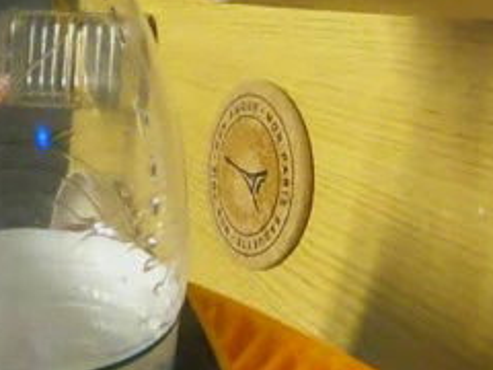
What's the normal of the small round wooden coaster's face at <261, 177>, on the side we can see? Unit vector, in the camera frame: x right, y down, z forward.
x=-0.87, y=0.06, z=-0.50
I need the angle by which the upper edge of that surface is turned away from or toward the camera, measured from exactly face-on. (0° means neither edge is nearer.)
toward by 6 degrees
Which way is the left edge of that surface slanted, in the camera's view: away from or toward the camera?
away
